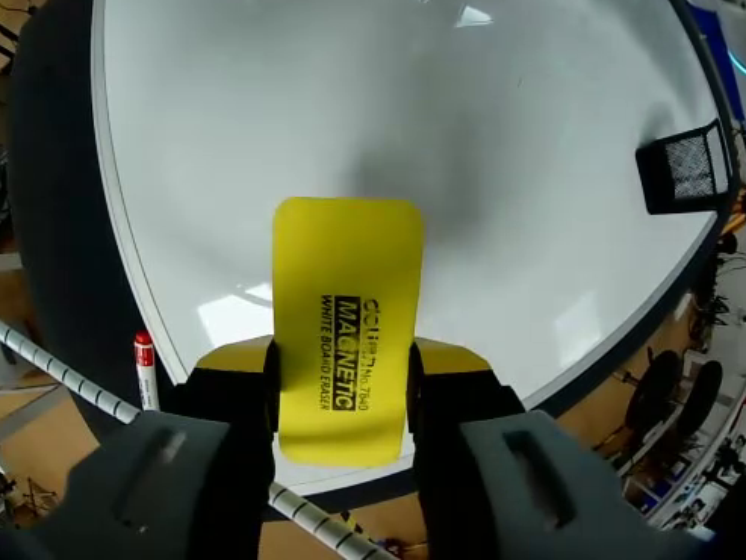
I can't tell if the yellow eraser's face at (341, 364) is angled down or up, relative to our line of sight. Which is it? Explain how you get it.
Normal (right, down, forward): x=0.12, y=0.15, z=-0.98
Result: Down.
